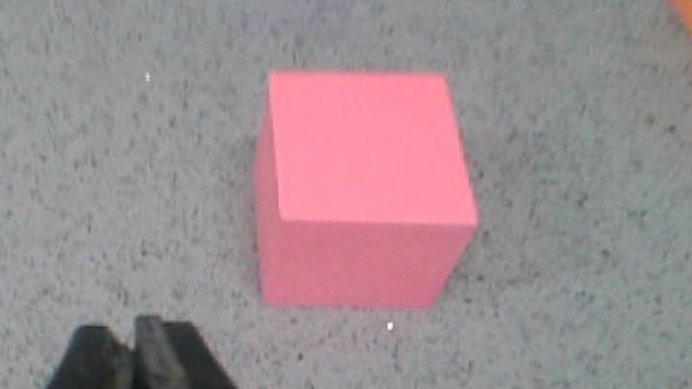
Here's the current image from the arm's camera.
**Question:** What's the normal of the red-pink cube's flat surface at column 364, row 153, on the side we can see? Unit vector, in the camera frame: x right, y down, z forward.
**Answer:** [0.17, -0.55, -0.82]

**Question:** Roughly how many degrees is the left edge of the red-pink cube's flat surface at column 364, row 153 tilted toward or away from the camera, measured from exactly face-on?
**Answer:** toward by 13 deg

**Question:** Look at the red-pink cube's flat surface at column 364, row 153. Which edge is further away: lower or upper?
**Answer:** upper

